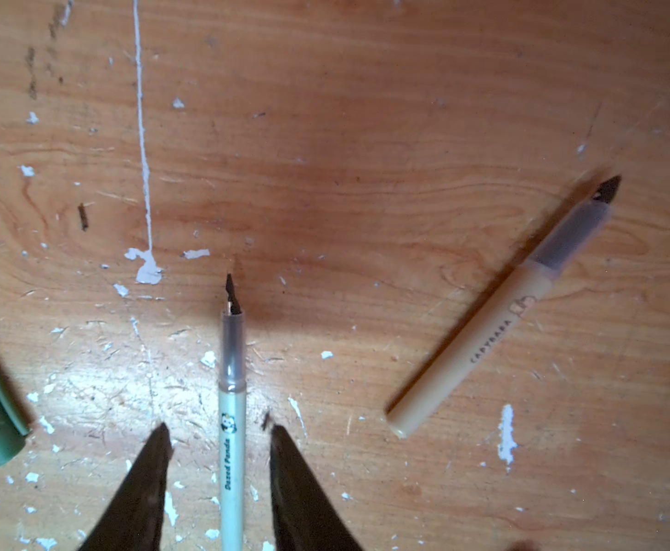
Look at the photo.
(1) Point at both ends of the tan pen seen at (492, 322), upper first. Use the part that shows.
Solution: (624, 177) and (393, 430)
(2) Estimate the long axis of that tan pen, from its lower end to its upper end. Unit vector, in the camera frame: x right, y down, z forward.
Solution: (0.62, -0.78, 0.05)
